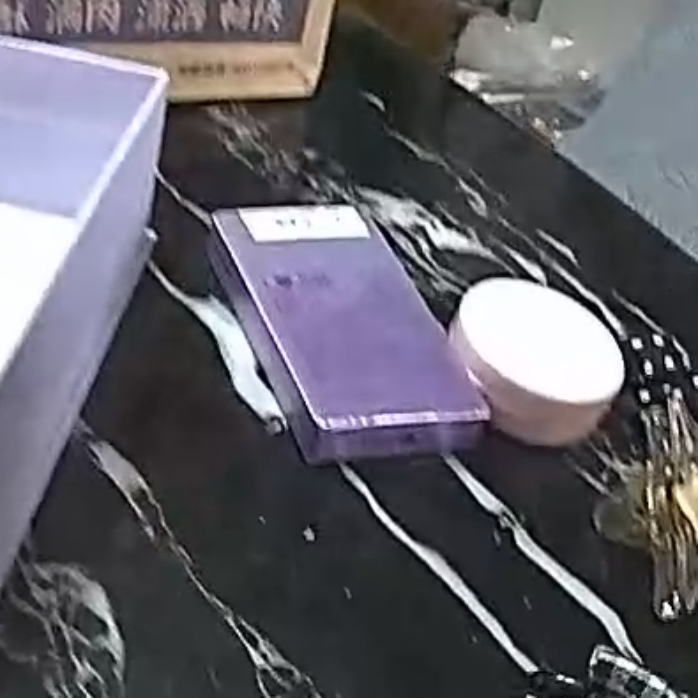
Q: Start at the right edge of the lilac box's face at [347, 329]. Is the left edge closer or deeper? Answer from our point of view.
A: closer
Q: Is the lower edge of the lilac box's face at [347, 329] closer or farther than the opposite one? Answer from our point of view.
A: closer
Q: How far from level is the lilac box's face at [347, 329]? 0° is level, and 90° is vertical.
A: 1°
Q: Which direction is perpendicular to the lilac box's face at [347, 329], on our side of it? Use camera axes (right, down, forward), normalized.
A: [0.25, -0.74, -0.63]
